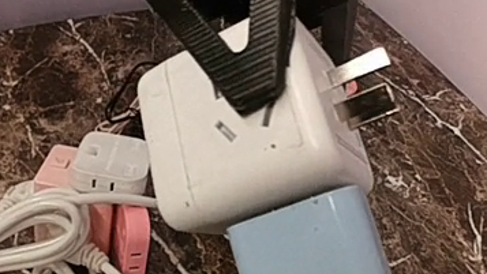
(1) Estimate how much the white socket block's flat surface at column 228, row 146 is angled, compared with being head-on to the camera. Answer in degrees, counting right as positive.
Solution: -30
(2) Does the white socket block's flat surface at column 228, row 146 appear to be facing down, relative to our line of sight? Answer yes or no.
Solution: No
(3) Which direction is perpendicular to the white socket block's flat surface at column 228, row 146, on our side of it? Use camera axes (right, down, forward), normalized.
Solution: [-0.47, -0.19, -0.86]
